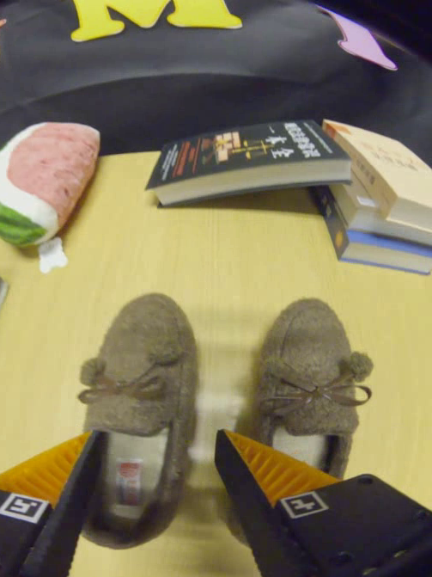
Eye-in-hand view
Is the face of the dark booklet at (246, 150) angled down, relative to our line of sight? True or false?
False
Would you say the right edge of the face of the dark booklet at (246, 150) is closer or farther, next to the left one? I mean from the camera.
Closer
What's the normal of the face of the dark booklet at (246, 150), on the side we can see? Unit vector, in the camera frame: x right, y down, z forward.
(-0.29, -0.52, -0.81)
